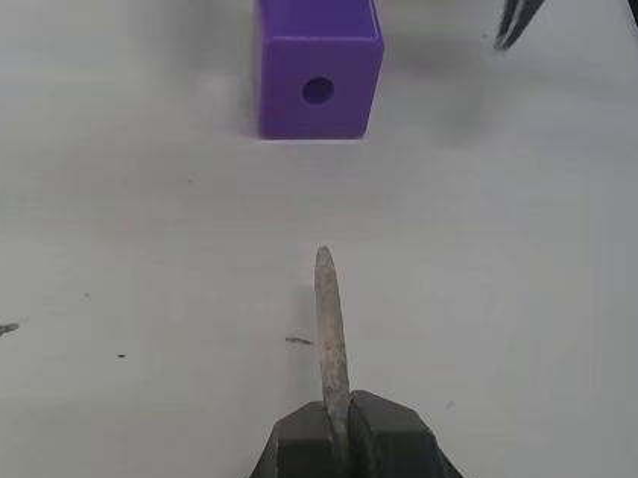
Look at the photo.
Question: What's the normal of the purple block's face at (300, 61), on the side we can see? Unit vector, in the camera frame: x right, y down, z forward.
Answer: (0.11, 0.77, -0.62)

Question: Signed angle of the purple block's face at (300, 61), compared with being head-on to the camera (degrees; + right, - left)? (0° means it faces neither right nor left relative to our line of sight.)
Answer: 7

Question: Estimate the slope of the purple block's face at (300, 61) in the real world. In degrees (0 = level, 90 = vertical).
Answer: 88°

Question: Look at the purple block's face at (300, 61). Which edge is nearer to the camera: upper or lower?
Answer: upper

